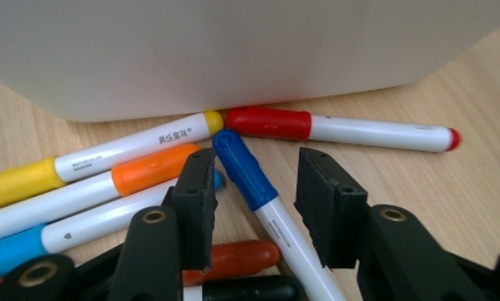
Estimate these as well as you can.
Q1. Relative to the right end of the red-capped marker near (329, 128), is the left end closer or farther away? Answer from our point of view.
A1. closer

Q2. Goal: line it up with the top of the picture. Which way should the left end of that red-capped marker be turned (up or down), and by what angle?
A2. turn it 6 degrees down

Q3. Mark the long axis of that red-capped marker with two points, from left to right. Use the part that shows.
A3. (226, 118) and (460, 142)

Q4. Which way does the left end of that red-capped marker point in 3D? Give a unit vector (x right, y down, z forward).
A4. x=-0.99, y=-0.09, z=-0.13

